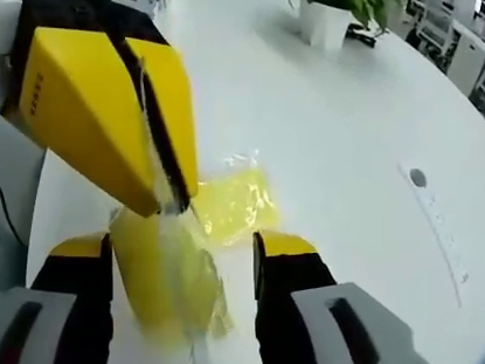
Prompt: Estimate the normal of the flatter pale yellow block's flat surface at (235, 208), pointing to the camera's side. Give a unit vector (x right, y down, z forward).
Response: x=0.09, y=-0.54, z=-0.83

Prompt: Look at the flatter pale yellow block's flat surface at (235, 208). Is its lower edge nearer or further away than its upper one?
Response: nearer

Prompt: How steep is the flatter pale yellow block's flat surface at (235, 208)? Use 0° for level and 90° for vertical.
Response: 1°

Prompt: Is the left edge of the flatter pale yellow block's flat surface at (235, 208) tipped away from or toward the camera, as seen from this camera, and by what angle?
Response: toward by 5°

